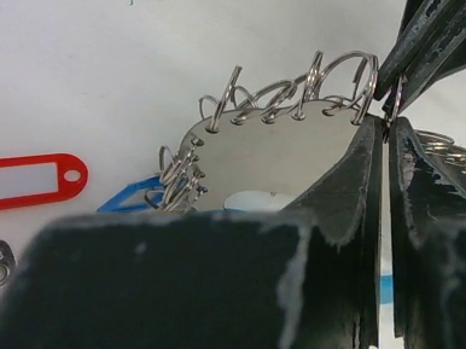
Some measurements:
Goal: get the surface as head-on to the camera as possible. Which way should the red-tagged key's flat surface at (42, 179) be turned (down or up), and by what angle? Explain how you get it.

Normal (right, down, forward): [0.28, -0.39, -0.88]
Result: turn it 23° down

